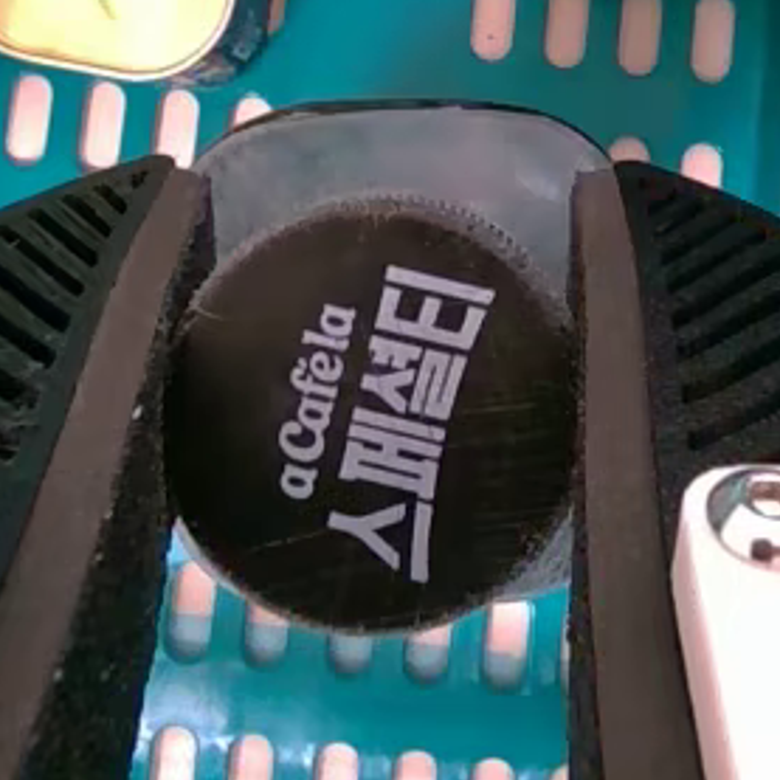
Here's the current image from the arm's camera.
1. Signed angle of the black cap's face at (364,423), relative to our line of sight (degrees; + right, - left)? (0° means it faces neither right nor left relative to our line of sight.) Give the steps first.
Normal (right, down, forward): (-0.08, 0.20, -0.98)
Result: -6
